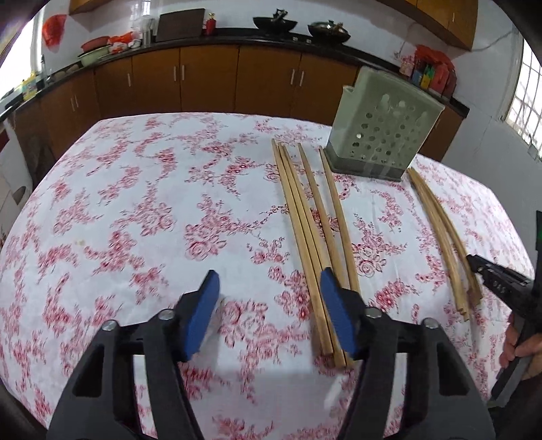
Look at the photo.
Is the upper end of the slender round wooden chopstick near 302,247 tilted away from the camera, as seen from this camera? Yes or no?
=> Yes
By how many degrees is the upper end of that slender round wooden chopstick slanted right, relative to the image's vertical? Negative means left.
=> -14
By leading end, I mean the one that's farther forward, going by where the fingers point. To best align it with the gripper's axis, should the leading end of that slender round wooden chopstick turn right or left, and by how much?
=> Turn it right by 9°
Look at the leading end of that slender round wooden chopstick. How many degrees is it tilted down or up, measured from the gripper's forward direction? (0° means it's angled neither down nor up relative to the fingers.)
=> Up by 36°
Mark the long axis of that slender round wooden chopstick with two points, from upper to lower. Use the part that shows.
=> 272,139 and 327,354
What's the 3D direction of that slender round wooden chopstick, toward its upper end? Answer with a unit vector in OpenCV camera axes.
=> [-0.14, -0.77, 0.62]
